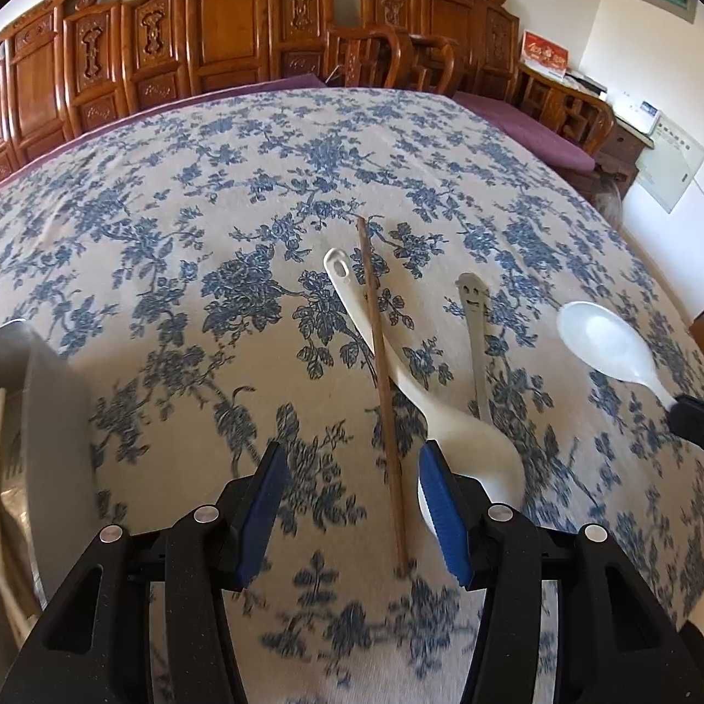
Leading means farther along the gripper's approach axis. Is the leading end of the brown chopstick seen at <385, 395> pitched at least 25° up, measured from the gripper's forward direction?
Yes
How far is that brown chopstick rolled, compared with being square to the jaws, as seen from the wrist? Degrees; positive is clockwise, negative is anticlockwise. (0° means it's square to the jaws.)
-6
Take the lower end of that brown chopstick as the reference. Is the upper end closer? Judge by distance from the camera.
No
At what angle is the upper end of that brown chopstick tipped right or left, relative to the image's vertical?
7° left
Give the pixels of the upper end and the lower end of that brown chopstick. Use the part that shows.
<360, 215> and <404, 575>
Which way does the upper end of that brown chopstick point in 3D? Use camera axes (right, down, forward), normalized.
[-0.07, -0.86, 0.51]
